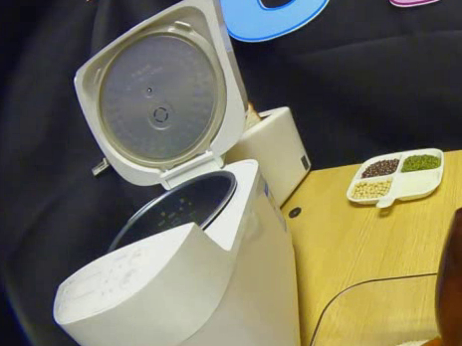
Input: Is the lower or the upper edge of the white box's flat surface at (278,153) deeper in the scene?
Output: Upper.
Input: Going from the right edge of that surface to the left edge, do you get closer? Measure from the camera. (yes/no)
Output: Yes.
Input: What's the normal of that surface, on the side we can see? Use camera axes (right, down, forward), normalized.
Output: x=0.70, y=-0.15, z=-0.70
